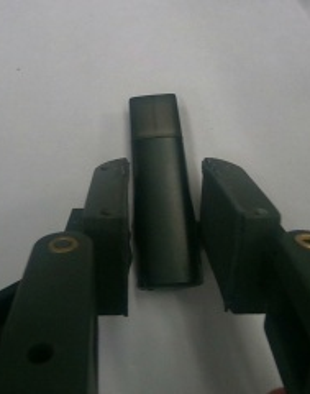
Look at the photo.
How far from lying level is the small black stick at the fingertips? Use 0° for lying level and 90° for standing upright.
0°
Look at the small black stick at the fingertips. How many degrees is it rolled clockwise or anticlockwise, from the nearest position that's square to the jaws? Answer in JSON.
{"direction": "anticlockwise", "degrees": 6}
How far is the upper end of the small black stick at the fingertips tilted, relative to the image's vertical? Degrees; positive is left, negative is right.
6
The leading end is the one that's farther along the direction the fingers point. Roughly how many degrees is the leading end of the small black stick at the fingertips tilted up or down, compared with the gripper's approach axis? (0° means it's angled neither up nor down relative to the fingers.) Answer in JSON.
{"direction": "up", "degrees": 55}
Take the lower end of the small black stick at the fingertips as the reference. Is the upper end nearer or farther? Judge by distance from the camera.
farther
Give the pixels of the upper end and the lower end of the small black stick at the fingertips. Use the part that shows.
(151, 94) and (172, 287)
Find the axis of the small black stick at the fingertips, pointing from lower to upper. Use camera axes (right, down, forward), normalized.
x=-0.10, y=-0.95, z=0.29
